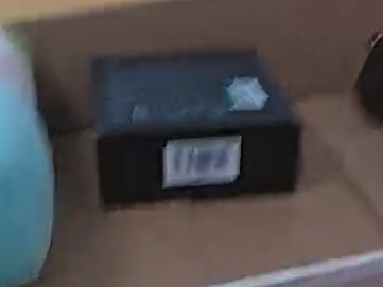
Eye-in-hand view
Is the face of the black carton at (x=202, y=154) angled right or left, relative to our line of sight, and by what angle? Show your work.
Normal (right, down, forward): [0.15, 0.43, -0.89]
Result: 11 deg right
